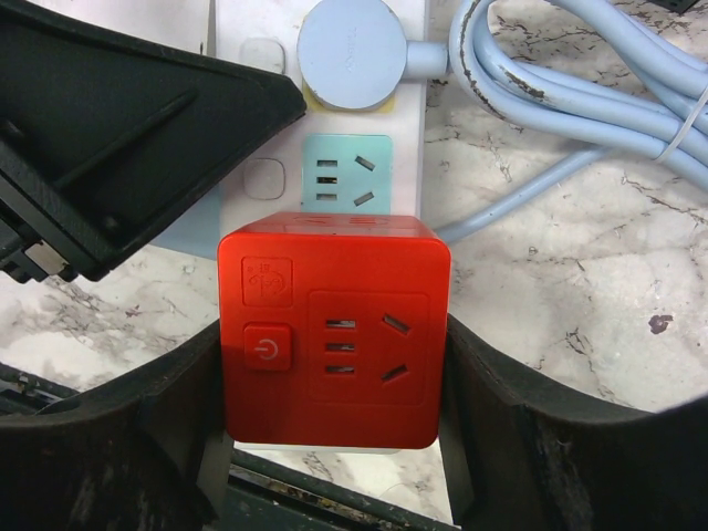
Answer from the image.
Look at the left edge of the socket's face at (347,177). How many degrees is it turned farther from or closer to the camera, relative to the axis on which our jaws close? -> Farther by 2°.
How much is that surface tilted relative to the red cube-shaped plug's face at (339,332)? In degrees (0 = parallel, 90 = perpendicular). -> 3°.
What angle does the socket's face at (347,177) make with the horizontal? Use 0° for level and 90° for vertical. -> 16°.
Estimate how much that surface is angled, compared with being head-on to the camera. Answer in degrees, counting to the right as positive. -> -4
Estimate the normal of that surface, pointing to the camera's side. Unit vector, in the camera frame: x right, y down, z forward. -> [-0.06, 0.23, -0.97]
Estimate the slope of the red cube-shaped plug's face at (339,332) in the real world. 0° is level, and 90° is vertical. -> 19°.
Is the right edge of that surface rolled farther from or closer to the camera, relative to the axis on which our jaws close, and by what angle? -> Farther by 1°.
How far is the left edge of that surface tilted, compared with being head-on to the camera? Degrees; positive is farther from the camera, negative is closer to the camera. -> 2
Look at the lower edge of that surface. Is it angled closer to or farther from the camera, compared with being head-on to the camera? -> Farther.
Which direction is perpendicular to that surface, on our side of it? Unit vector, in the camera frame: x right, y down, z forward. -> [0.00, 0.21, -0.98]
